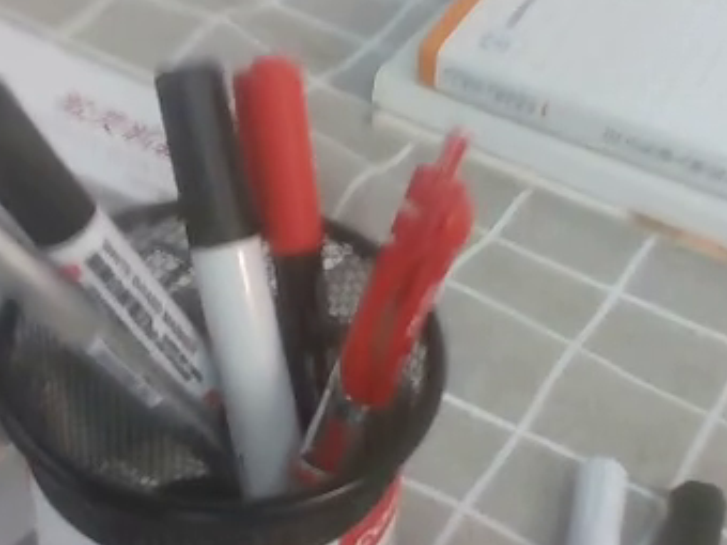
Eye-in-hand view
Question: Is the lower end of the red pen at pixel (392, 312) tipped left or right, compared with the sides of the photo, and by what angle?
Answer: 25 degrees left

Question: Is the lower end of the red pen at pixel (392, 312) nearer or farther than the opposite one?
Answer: Farther

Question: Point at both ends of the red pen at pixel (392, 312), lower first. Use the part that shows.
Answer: (313, 484) and (470, 140)

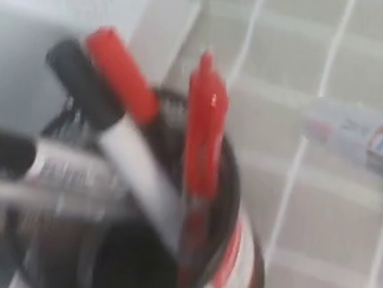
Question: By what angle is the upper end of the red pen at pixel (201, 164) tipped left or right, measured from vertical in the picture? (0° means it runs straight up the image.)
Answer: 5 degrees right

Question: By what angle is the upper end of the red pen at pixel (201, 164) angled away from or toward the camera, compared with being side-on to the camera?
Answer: 36 degrees toward the camera

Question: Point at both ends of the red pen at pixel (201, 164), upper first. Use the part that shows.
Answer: (211, 53) and (190, 284)

